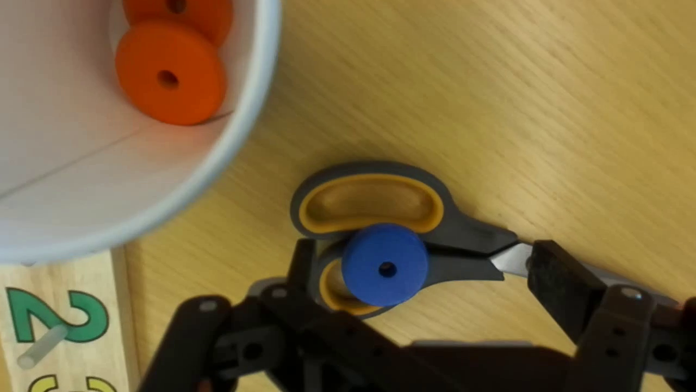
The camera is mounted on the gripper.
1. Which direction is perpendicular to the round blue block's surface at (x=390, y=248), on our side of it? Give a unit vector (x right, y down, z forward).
(0.04, 0.24, -0.97)
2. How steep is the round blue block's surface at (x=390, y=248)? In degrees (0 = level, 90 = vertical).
4°
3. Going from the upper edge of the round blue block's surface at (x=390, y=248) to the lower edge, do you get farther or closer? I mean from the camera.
Farther
